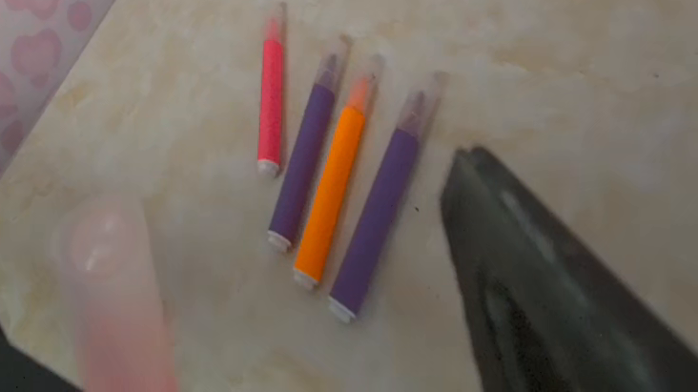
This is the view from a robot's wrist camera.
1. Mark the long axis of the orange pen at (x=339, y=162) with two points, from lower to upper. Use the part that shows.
(x=302, y=285) and (x=373, y=52)
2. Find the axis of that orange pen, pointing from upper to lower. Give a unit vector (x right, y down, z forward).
x=-0.35, y=0.89, z=-0.29
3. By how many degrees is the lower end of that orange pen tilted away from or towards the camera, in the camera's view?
19° towards the camera
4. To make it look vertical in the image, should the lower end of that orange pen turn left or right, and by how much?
turn it 17° right
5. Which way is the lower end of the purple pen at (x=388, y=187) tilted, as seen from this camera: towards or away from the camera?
towards the camera
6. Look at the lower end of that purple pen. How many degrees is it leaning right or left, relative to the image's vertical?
21° left
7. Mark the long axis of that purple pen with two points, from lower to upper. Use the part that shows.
(x=339, y=318) and (x=432, y=70)
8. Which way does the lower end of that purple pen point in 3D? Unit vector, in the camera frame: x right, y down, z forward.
x=-0.45, y=0.87, z=-0.21
